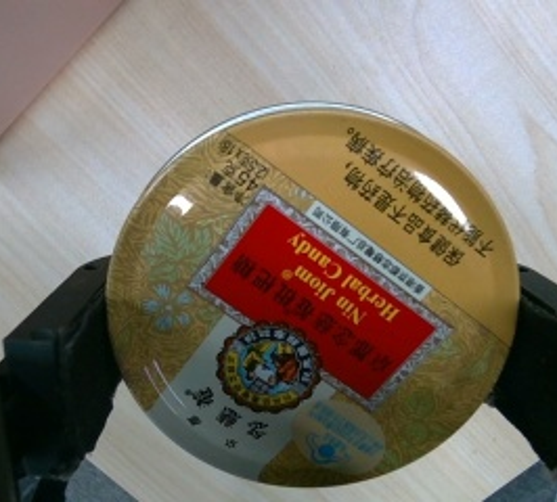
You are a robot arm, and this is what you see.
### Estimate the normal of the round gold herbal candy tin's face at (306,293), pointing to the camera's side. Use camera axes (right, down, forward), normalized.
(0.01, 0.26, -0.96)

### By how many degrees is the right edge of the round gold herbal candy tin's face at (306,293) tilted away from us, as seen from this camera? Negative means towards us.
4

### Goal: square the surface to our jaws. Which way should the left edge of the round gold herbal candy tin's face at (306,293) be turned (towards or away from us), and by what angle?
Turn it towards us by 2°.

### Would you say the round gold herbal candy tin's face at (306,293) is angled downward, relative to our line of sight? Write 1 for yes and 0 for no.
1

